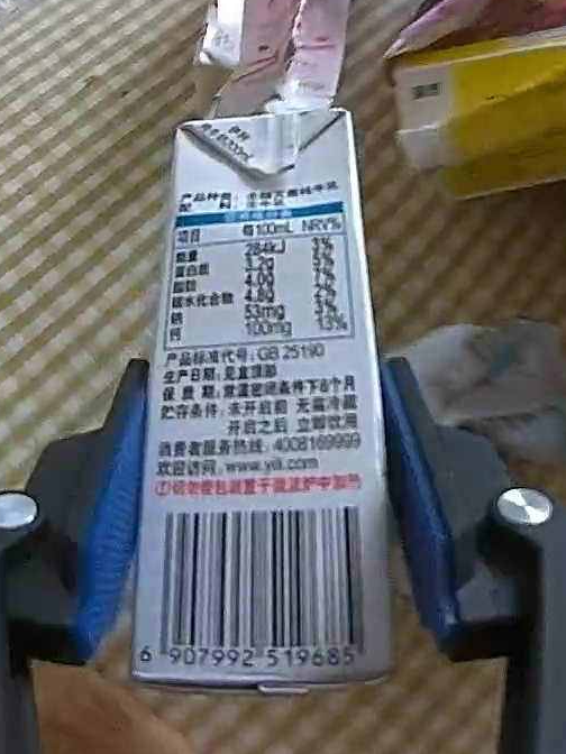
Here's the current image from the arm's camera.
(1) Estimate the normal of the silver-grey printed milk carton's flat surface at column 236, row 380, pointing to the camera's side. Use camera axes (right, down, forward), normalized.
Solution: [-0.15, -0.41, -0.90]
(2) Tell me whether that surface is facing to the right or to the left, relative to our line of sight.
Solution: To the left.
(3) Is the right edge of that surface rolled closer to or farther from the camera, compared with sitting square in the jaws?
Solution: Closer to the camera.
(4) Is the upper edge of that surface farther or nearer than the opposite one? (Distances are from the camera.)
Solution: Farther.
